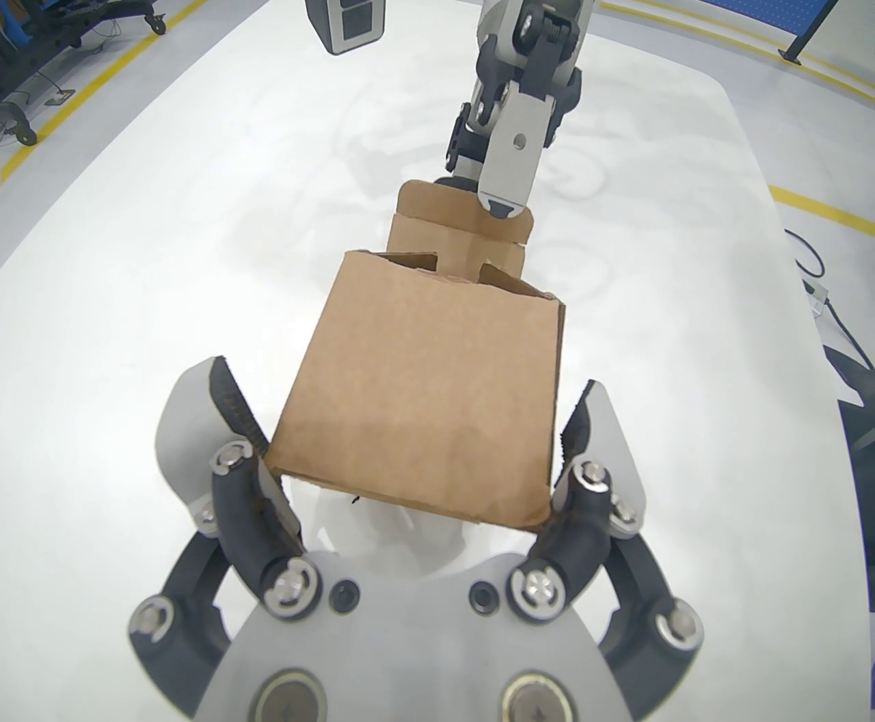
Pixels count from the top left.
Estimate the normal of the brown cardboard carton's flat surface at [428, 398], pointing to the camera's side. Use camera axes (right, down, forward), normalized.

x=0.13, y=-0.44, z=-0.89

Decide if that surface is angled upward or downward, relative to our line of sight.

Upward

